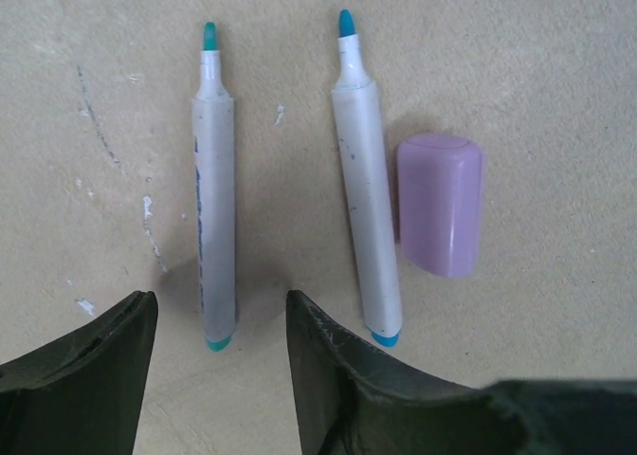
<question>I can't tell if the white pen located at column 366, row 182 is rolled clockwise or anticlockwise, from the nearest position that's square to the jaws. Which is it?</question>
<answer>anticlockwise</answer>
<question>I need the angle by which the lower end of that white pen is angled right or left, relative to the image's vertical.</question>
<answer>right by 7 deg</answer>
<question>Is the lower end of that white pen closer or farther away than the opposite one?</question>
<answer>farther away</answer>
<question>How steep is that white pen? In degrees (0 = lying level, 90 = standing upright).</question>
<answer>1 deg</answer>
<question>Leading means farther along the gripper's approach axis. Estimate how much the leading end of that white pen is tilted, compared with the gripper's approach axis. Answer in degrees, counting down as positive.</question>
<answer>-66</answer>
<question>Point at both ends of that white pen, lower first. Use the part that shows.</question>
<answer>column 386, row 346 and column 344, row 9</answer>
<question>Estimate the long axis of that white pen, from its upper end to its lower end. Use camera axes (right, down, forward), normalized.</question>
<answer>[0.16, 0.89, 0.42]</answer>
